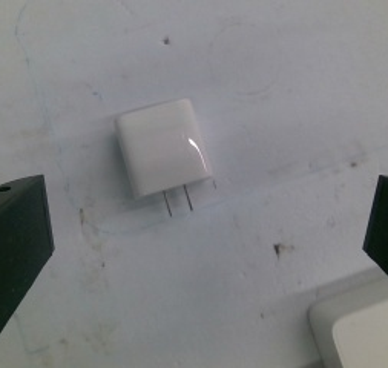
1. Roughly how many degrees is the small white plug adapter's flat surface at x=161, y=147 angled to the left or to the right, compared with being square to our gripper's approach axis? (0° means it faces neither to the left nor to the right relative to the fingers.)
3° to the right.
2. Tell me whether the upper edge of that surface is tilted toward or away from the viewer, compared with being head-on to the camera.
Away from the viewer.
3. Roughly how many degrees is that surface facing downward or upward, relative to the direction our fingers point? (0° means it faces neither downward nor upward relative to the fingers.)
23° upward.
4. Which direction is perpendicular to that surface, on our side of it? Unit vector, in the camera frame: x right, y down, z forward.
[0.09, -0.10, -0.99]
